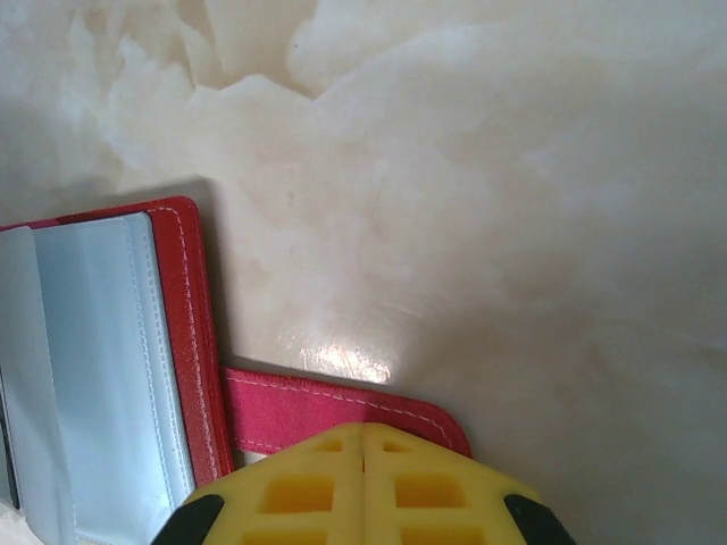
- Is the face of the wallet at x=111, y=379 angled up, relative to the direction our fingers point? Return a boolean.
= True
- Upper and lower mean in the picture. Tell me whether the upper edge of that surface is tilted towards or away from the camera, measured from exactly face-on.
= Towards.
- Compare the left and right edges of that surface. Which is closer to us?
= Right.
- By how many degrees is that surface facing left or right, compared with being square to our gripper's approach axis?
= Left by 25 deg.
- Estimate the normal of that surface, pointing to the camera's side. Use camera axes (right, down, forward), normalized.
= (-0.39, 0.10, -0.91)
